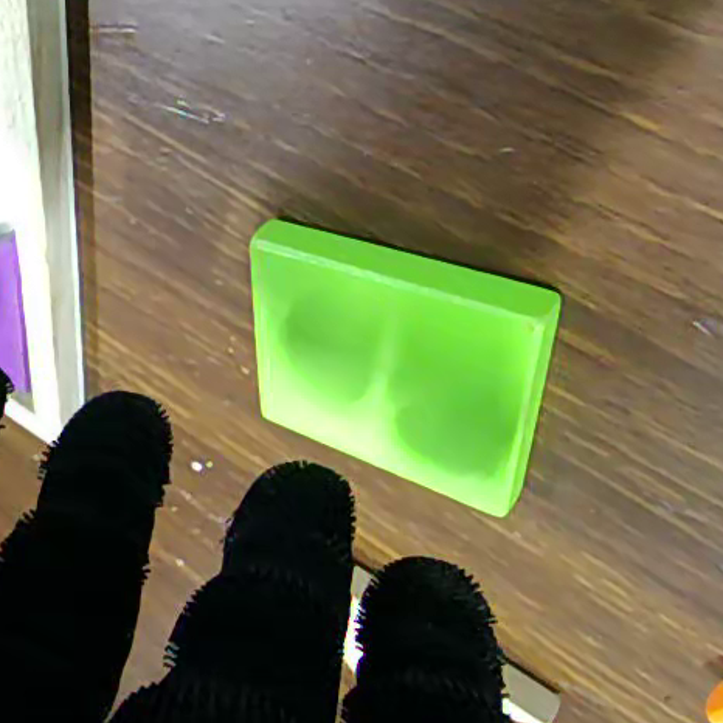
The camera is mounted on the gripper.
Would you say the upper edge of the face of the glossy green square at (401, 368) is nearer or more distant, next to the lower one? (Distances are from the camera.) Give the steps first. Normal (right, down, forward): (-0.44, 0.62, -0.65)
Result: nearer
